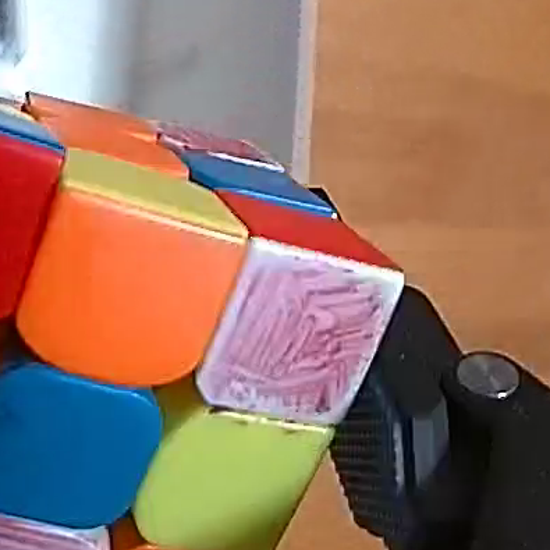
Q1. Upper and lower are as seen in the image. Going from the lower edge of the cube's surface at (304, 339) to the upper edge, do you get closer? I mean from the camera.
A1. yes

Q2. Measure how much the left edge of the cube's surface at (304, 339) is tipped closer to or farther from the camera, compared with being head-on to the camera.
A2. closer to the camera by 23°

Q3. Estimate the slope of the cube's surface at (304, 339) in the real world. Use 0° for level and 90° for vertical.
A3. 17°

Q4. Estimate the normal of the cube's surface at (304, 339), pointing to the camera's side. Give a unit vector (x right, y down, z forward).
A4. [0.34, 0.29, -0.89]

